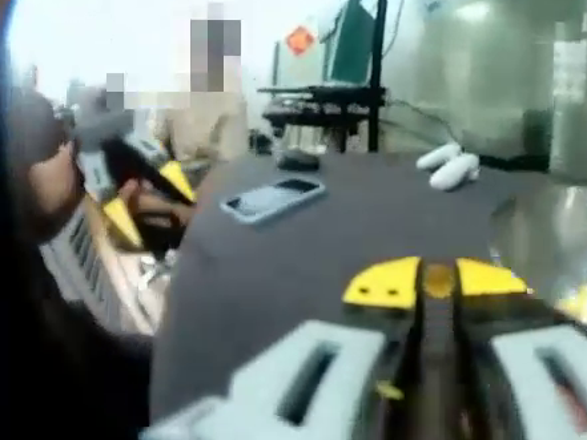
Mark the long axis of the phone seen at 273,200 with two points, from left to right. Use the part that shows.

223,216 and 323,182

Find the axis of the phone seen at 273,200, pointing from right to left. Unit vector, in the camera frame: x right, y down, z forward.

(-0.78, 0.34, -0.53)

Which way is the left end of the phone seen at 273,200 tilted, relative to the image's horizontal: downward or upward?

down

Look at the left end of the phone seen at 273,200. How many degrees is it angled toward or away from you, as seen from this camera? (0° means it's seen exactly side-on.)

toward by 31 degrees

